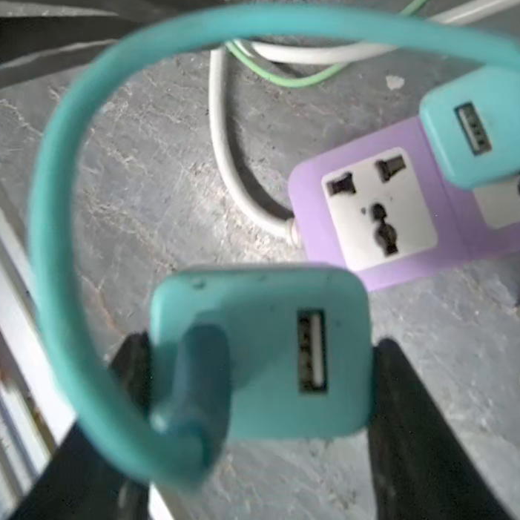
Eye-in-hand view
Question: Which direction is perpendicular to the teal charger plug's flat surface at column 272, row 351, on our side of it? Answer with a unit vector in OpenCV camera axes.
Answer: [0.02, 0.08, -1.00]

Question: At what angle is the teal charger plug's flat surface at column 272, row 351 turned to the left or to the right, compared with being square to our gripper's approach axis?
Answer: 2 degrees right

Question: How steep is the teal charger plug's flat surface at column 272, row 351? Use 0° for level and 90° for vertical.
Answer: 27 degrees

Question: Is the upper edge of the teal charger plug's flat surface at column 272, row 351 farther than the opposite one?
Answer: nope

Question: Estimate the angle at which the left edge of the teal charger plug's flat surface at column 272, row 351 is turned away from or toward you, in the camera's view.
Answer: 3 degrees toward

